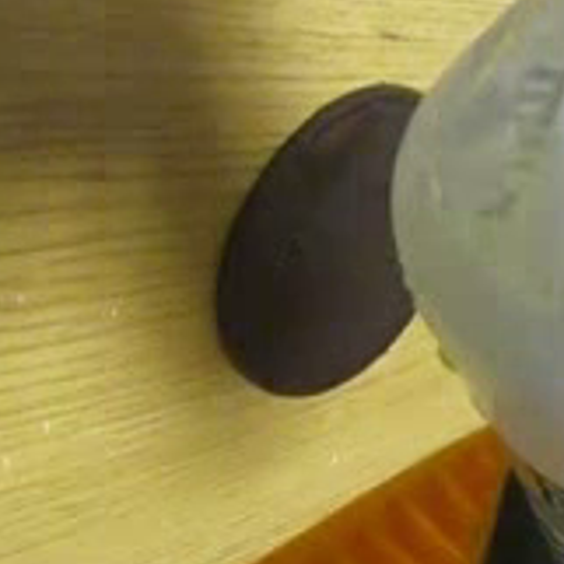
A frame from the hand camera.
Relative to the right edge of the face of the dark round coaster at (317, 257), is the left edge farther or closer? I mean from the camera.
Closer

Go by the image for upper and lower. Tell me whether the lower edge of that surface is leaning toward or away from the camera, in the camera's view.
Away

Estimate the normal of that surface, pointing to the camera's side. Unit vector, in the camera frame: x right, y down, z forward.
(0.75, 0.39, -0.53)

